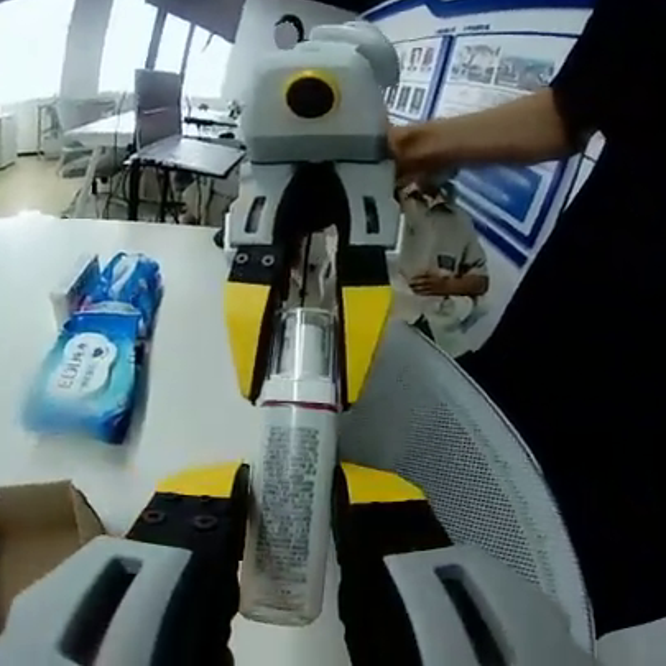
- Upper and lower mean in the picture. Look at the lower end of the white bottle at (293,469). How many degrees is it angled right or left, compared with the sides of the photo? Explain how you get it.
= Ends: lower (277,624); upper (307,308)
Result: Left by 5°
